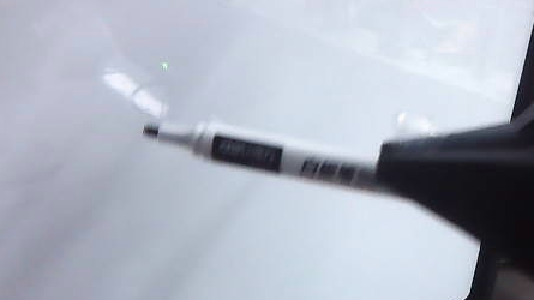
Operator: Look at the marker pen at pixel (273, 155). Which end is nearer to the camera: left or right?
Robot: right
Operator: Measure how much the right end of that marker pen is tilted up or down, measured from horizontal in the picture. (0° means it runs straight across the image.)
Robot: down by 12°
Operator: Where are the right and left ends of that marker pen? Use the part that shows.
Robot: (390, 181) and (144, 128)
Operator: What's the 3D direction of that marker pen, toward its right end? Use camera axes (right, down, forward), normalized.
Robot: x=0.96, y=0.20, z=-0.20
